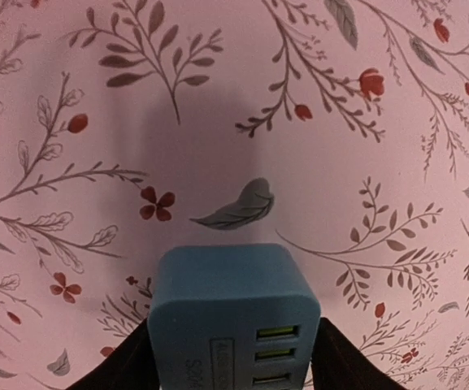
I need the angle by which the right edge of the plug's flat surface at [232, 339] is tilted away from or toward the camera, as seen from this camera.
8° away from the camera
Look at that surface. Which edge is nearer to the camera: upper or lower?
The upper edge
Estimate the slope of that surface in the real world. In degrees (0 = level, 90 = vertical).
1°
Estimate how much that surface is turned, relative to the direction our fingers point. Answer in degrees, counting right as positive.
7
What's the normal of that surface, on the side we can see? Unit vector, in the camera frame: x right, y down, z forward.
x=0.10, y=0.23, z=-0.97
